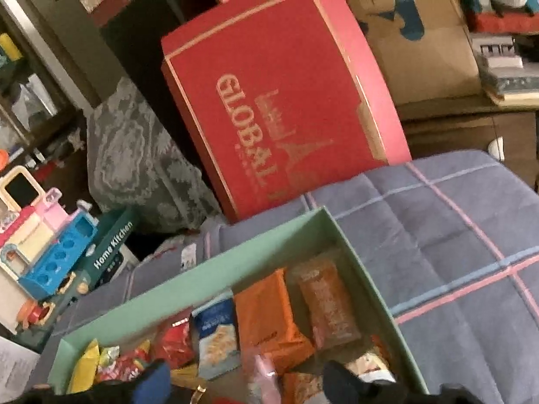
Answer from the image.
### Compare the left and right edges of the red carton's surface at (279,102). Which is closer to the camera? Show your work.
Normal (right, down, forward): x=-0.24, y=0.28, z=-0.93
Result: Right

